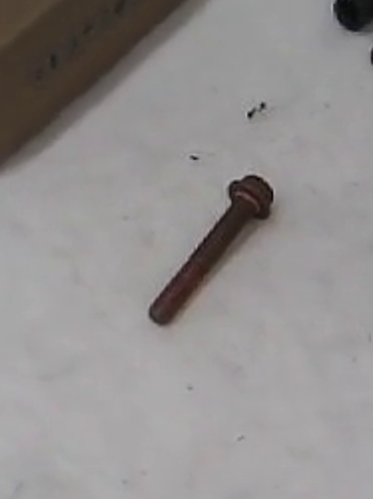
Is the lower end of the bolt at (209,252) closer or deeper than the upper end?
Closer
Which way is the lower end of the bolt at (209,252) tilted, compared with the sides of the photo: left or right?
Left
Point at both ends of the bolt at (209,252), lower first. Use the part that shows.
(155,322) and (265,180)
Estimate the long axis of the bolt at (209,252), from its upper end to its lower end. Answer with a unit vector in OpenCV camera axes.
x=-0.56, y=0.70, z=-0.43
